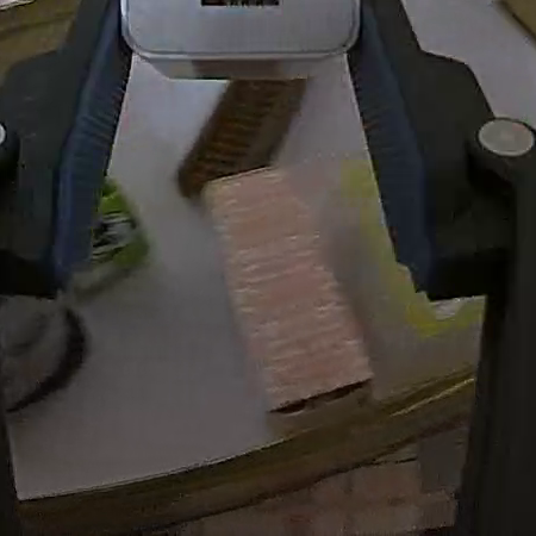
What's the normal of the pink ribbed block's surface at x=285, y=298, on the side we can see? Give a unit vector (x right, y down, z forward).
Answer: (-0.16, -0.52, -0.84)
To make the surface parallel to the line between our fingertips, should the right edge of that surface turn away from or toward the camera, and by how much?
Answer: Turn it 11 degrees away from the camera
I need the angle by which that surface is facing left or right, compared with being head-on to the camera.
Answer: 9 degrees left
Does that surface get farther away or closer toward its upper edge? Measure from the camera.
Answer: Farther away
